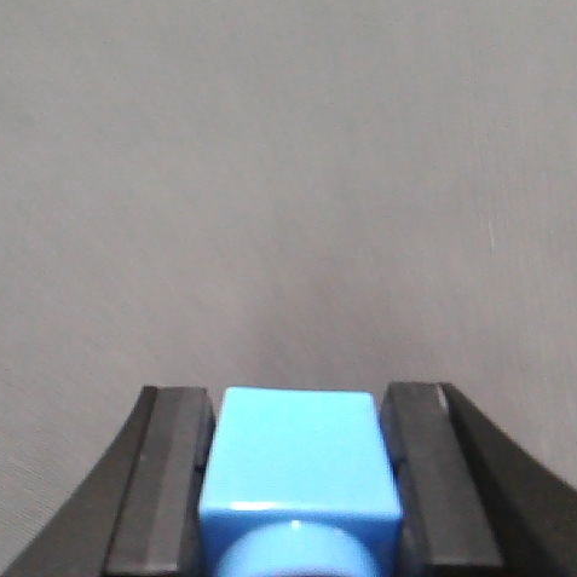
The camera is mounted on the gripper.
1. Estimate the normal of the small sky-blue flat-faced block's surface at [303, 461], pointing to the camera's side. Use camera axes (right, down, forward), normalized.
(0.07, -0.91, -0.40)
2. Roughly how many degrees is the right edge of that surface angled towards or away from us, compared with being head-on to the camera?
away by 7°
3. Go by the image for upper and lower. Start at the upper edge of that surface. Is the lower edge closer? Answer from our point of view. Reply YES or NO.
YES
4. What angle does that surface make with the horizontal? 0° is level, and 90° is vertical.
39°
